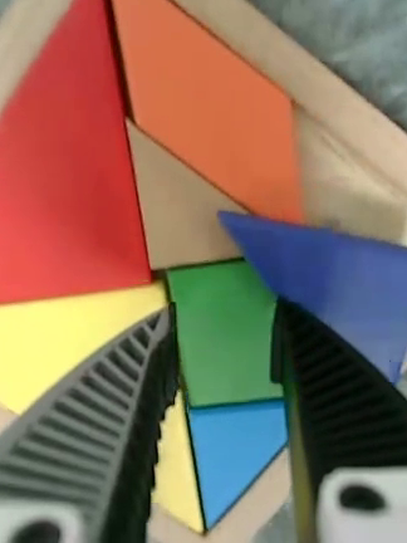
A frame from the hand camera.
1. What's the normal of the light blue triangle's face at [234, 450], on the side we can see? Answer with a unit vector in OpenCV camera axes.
x=-0.10, y=0.36, z=-0.93
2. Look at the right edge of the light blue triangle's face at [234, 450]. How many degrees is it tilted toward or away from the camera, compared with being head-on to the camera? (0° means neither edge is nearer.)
Toward the camera by 4°
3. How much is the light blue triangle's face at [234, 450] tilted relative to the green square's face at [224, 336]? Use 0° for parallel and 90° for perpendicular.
3°
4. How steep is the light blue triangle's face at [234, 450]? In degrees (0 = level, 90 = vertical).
4°
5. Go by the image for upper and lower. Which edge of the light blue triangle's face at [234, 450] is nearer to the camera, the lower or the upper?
The upper edge
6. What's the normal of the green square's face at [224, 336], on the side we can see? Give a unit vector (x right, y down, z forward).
x=-0.06, y=0.39, z=-0.92
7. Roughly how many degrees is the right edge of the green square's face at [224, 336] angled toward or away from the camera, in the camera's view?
Toward the camera by 2°
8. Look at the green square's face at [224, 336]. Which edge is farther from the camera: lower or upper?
The lower edge
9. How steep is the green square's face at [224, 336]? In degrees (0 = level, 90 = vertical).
1°
